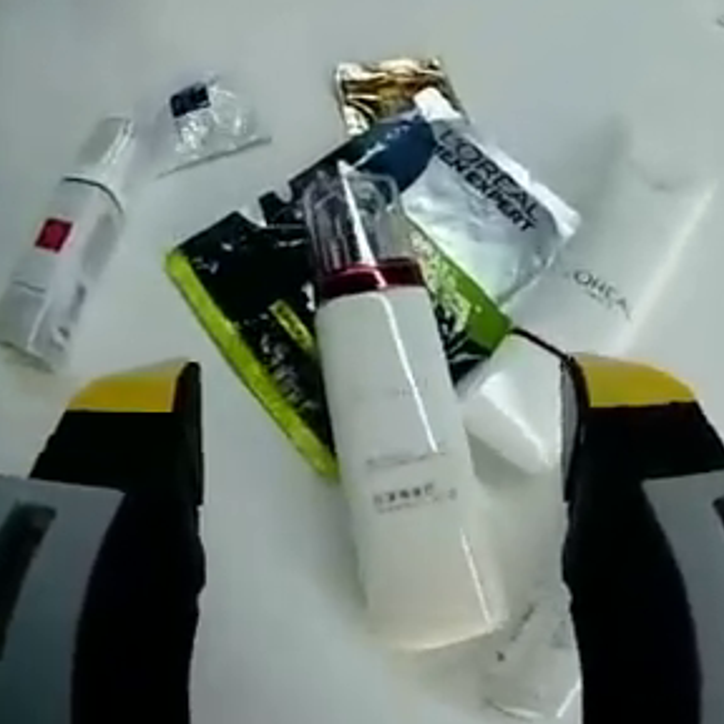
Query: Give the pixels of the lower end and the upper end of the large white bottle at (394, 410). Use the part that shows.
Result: (456, 642) and (340, 168)
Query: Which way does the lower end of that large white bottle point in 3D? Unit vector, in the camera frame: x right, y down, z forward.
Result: (0.19, 0.93, -0.33)
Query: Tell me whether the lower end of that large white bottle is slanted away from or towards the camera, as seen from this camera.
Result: Towards
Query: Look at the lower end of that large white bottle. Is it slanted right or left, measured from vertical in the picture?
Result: Right
